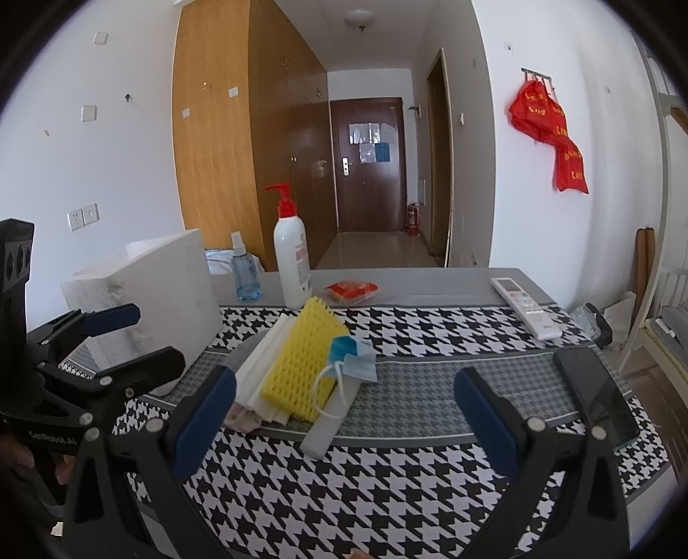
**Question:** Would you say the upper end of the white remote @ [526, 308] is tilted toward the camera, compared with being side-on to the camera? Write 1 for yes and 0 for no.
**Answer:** 0

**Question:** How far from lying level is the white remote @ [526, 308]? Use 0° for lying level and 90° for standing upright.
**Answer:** 0 degrees

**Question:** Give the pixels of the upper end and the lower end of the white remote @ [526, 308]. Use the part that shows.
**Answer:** [494, 274] and [554, 343]

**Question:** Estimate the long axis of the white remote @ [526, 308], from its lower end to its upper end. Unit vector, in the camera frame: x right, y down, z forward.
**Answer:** (0.09, -0.41, 0.91)

